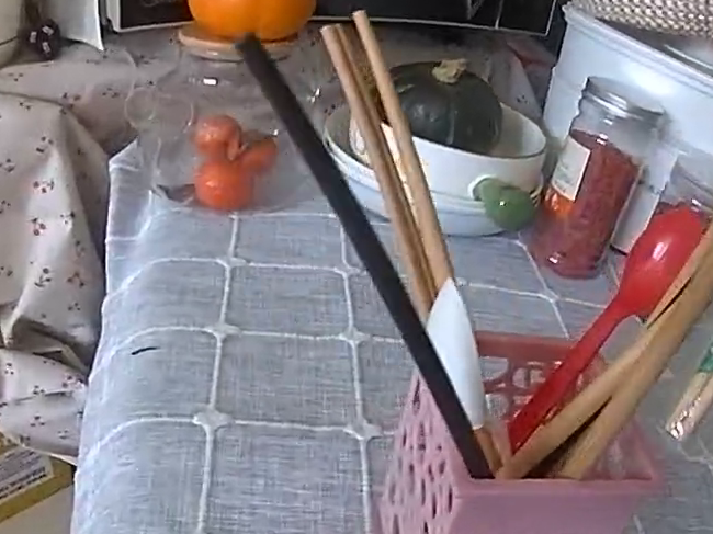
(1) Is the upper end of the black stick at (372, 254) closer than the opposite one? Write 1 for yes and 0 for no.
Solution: 1
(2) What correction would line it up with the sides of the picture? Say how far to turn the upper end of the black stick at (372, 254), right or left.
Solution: Turn it right by 28 degrees
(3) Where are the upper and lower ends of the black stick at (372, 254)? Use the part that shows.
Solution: (243, 38) and (484, 481)
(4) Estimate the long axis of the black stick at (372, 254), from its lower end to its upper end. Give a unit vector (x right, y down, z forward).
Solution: (-0.38, -0.69, -0.61)
